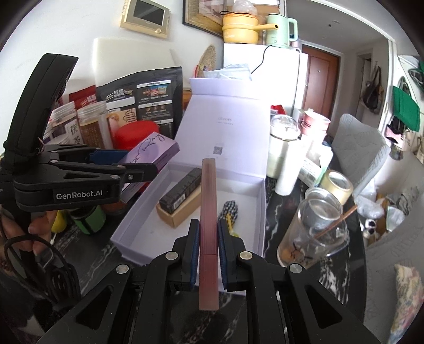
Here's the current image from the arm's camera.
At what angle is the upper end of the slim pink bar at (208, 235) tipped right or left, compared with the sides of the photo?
Left by 1°.

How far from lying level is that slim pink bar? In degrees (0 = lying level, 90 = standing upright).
11°.

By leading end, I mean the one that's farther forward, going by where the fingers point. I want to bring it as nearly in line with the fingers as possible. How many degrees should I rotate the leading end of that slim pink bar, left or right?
Turn it right by 1°.

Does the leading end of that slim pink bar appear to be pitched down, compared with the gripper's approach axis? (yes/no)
No.

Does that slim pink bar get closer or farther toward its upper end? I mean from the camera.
Farther.

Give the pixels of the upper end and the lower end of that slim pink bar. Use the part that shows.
(207, 158) and (209, 310)

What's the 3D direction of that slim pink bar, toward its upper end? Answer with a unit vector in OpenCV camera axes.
[-0.02, -0.73, 0.68]

